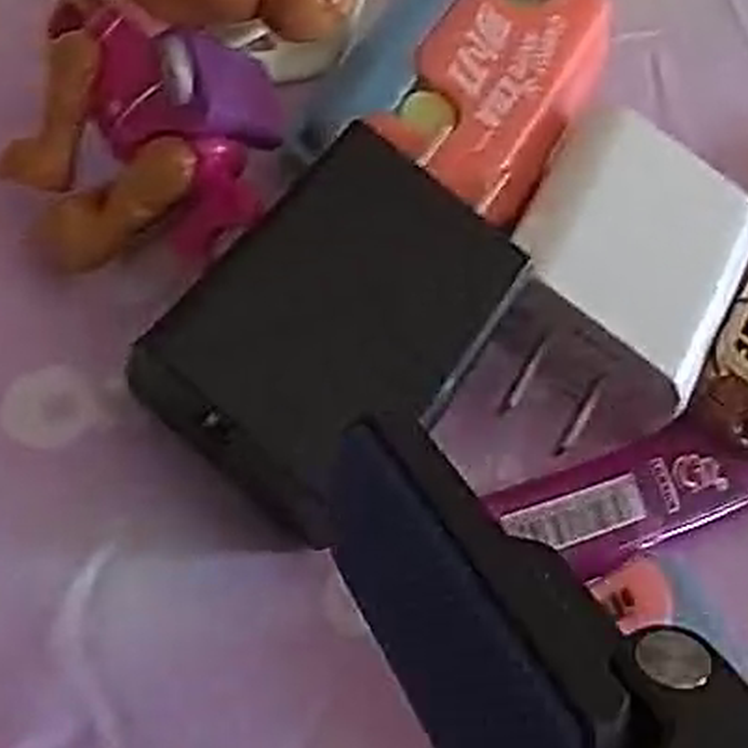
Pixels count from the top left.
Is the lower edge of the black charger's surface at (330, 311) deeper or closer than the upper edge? Closer
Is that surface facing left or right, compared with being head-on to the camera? Right
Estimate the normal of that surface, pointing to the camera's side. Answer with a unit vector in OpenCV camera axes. (0.28, -0.28, -0.92)
